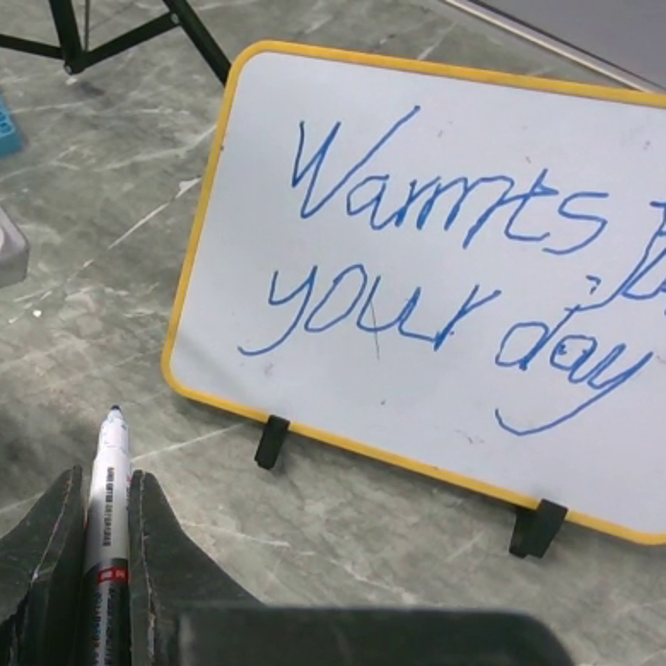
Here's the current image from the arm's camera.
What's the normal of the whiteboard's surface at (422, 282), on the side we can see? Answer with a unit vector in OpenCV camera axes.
(-0.10, 0.08, -0.99)
